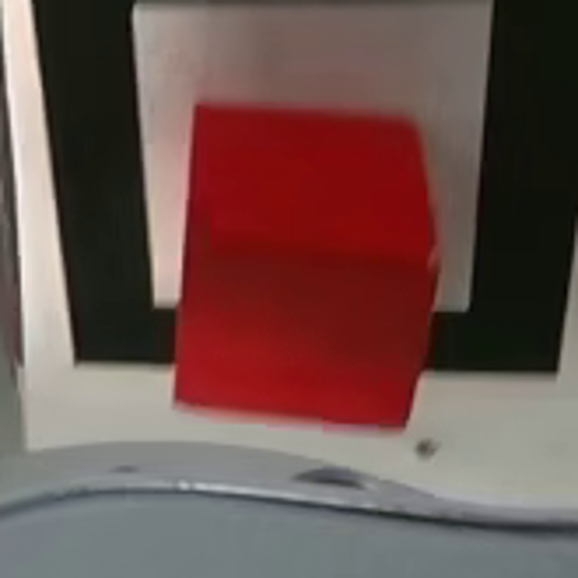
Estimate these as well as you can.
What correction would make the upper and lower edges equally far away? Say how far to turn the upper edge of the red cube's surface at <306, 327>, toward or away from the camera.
turn it away from the camera by 44 degrees
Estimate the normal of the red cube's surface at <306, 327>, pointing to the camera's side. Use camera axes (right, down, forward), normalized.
(0.00, 0.68, -0.74)
